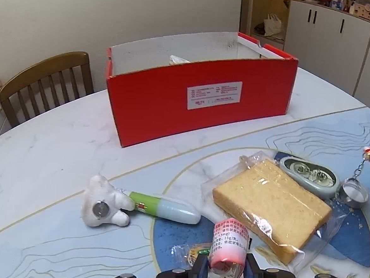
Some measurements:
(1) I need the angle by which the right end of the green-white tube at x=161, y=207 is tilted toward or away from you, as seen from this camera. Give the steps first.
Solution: Ends: right x=200, y=219; left x=122, y=194
Axis, left to right (right, down, forward): x=0.93, y=0.22, z=-0.30
Result: 20 deg toward me.
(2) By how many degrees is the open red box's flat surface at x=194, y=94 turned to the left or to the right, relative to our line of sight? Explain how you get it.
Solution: Normal (right, down, forward): x=0.28, y=0.59, z=-0.76
Result: 20 deg to the right.
